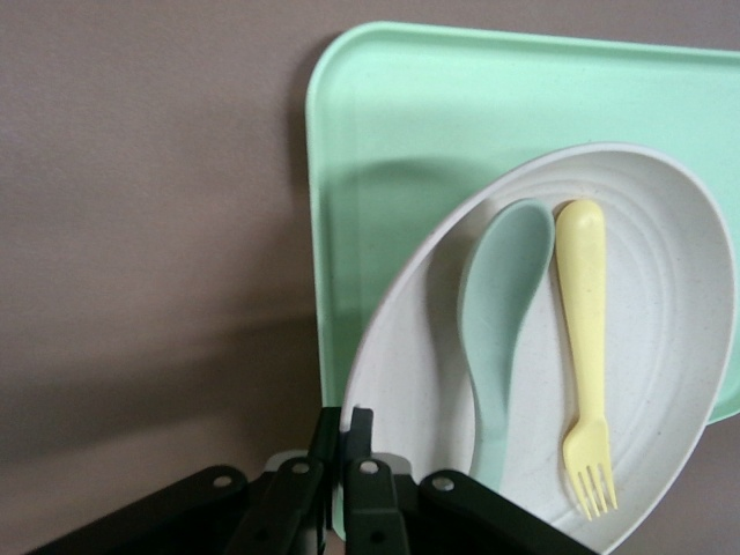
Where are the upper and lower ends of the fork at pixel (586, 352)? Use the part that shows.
(579, 200) and (594, 520)

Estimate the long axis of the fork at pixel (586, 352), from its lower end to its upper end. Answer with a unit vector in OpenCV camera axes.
x=-0.21, y=-0.92, z=-0.32

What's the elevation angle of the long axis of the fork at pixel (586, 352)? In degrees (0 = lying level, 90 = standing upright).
2 degrees

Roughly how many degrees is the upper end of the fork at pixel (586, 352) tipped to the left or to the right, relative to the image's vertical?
Left by 3 degrees

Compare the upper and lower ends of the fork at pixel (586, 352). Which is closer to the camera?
Upper

